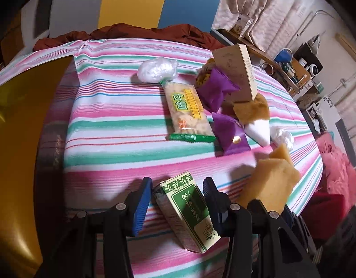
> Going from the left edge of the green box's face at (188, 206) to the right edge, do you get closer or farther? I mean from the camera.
Farther
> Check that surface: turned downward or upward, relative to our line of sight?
Upward
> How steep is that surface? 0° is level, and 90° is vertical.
10 degrees
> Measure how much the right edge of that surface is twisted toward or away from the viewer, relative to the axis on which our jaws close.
Away from the viewer by 23 degrees
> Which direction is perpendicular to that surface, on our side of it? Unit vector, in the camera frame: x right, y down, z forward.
(0.41, -0.57, -0.71)
